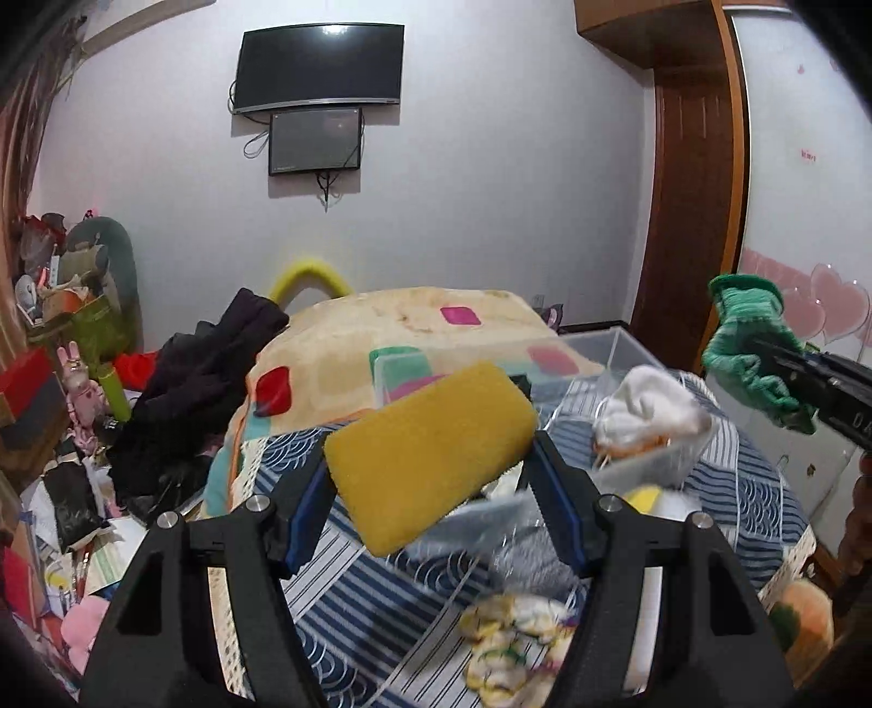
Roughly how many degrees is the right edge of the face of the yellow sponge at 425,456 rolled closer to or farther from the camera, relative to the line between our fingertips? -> Farther by 1°.
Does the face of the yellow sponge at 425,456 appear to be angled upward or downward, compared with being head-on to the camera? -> Up.
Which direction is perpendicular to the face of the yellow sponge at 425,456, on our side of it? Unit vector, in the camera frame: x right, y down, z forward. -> x=0.04, y=-0.54, z=-0.84
